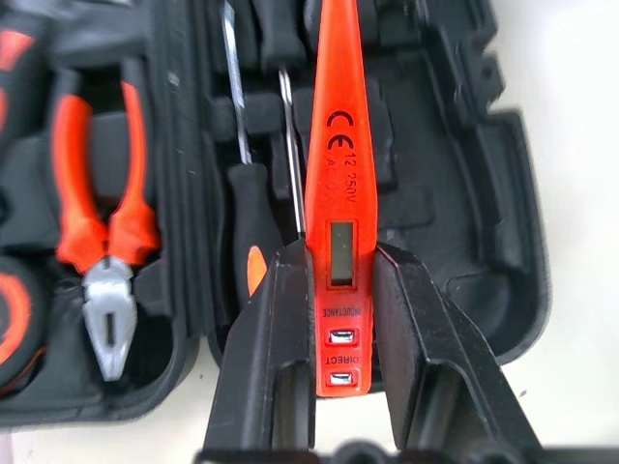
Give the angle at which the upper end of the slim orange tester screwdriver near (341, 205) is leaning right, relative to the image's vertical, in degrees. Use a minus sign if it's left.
-1
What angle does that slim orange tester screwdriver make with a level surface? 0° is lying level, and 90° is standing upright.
24 degrees
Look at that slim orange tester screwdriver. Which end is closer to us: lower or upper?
Upper
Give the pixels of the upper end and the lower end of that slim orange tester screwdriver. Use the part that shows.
(337, 0) and (343, 396)
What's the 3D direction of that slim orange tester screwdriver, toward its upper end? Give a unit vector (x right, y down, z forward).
(-0.03, -0.97, -0.24)
